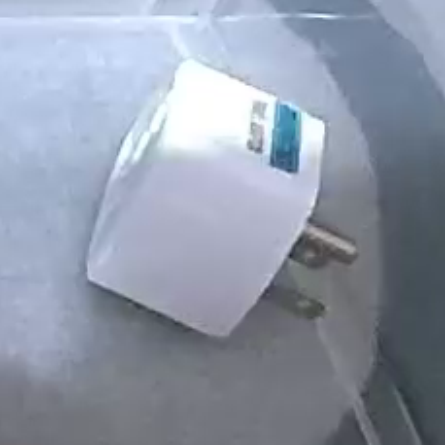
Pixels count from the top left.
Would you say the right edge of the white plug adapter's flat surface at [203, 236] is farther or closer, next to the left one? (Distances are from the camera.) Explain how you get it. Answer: Normal (right, down, forward): [-0.10, 0.61, -0.79]
Result: Closer
